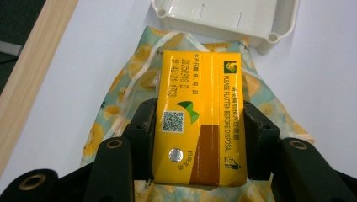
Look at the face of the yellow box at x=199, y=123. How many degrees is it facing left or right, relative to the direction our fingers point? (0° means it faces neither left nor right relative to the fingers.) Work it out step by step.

Normal (right, down, forward): [-0.01, -0.34, -0.94]
Fingers: [0.00, -0.30, 0.95]
Result: Left by 1 deg

